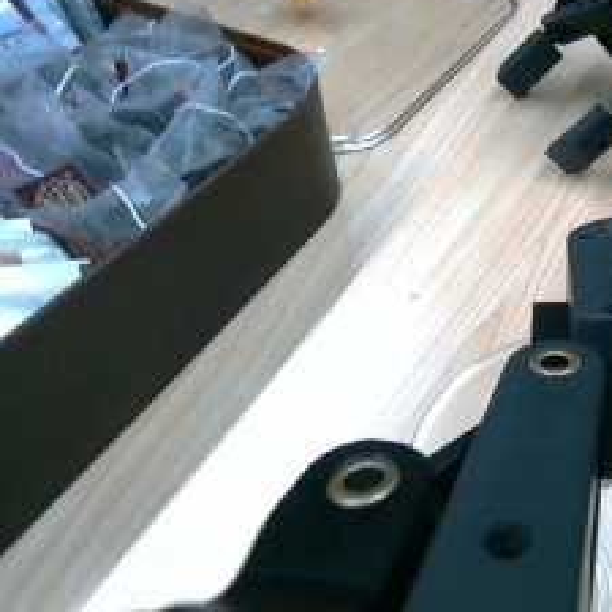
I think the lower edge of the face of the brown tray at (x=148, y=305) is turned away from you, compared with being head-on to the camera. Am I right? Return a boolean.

true

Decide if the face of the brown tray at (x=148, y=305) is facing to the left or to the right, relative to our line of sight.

right

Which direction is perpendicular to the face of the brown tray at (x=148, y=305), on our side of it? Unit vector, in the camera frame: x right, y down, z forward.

x=0.80, y=0.36, z=-0.48

